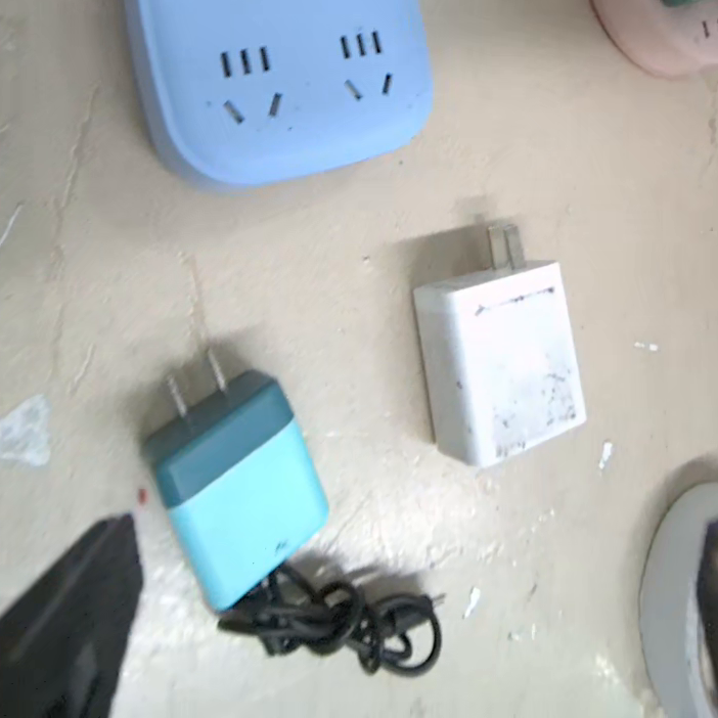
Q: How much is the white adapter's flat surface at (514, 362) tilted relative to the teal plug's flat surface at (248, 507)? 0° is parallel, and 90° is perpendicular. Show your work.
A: Normal (right, down, forward): x=0.41, y=0.11, z=-0.90
Other normal: x=0.46, y=0.15, z=-0.88
Result: 4°
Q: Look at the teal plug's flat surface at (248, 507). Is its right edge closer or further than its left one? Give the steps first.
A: Normal (right, down, forward): x=0.46, y=0.15, z=-0.88
Result: further
